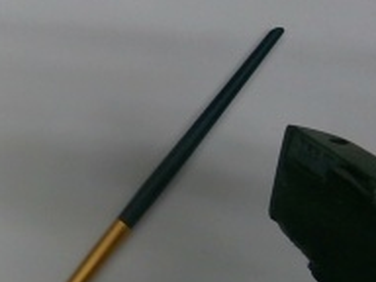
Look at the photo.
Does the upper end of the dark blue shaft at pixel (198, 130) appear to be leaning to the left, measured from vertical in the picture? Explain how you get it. Ends: upper (280, 27); lower (124, 223)
Result: No.
